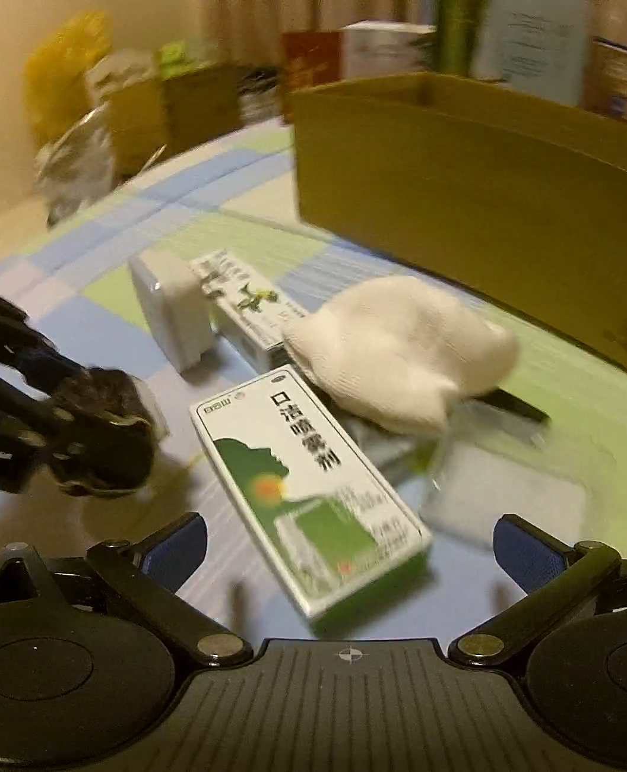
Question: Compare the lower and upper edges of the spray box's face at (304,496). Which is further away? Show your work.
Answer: Normal (right, down, forward): [-0.05, -0.67, -0.74]
Result: upper

